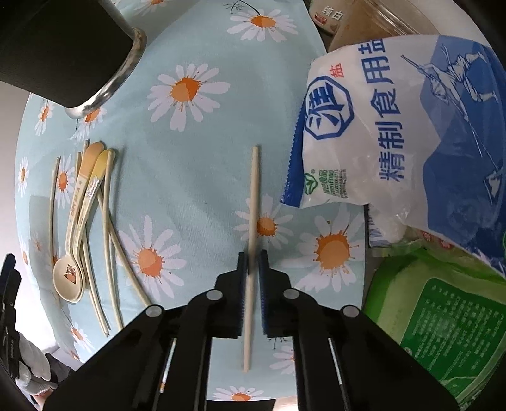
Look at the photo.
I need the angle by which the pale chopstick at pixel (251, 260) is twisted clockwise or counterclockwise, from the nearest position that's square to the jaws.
clockwise by 2°
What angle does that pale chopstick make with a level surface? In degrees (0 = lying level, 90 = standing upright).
0°
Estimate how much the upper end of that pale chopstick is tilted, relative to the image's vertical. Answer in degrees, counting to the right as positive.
3
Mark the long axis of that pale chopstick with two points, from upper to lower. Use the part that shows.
(256, 146) and (246, 372)
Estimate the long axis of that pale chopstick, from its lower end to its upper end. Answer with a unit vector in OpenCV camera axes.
(0.04, -1.00, -0.06)
